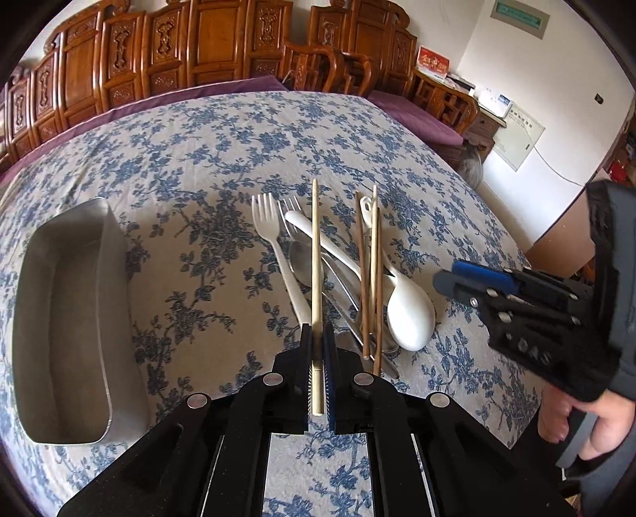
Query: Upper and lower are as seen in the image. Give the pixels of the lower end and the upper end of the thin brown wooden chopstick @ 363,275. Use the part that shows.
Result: 366,358 and 357,191
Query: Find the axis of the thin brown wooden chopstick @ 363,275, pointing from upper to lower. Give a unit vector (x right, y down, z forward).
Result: (-0.07, 0.76, -0.65)
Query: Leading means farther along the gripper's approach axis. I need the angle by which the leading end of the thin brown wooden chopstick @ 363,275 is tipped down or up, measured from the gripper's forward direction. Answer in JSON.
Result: {"direction": "up", "degrees": 37}
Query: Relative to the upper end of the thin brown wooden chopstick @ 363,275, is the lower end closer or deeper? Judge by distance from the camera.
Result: closer
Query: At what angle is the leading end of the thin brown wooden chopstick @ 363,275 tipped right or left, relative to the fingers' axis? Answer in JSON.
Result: {"direction": "right", "degrees": 5}
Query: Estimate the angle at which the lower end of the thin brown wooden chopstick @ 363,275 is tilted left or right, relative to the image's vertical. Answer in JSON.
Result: {"direction": "right", "degrees": 3}
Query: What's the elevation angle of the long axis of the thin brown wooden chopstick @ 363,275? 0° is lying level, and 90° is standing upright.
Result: 4 degrees
